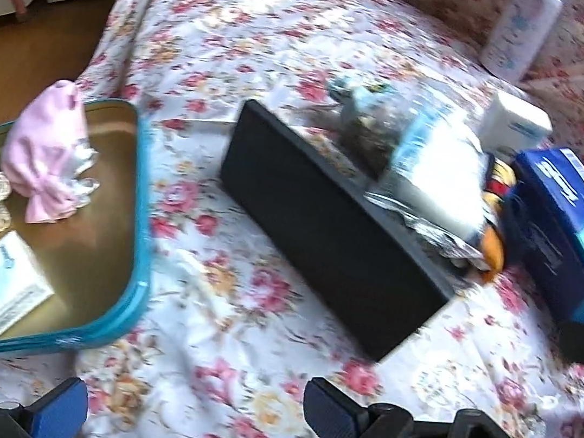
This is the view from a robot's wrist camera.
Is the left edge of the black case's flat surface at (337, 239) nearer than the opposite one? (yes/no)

no

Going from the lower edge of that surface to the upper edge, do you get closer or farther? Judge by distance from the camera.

closer

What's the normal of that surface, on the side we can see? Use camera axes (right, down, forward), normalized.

x=-0.65, y=0.25, z=-0.71

